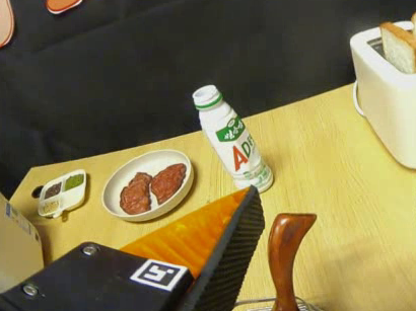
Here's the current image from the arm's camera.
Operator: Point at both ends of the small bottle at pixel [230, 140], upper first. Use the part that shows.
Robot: [201, 87] and [263, 190]
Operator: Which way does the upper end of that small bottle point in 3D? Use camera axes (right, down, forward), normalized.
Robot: [-0.43, -0.76, -0.48]
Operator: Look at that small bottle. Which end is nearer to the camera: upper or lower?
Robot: Upper.
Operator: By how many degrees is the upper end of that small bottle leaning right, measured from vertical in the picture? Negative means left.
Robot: -31
